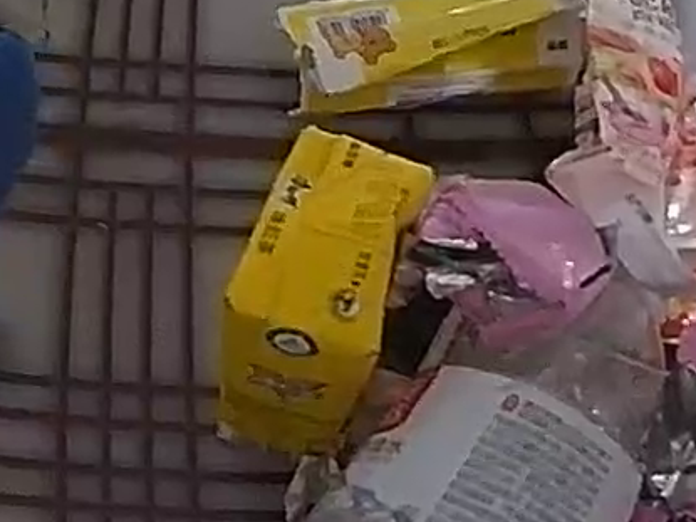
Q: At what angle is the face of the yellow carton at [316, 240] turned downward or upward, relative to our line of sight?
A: 25 degrees up.
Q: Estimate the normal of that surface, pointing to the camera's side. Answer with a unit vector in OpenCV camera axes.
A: [0.12, -0.41, -0.91]
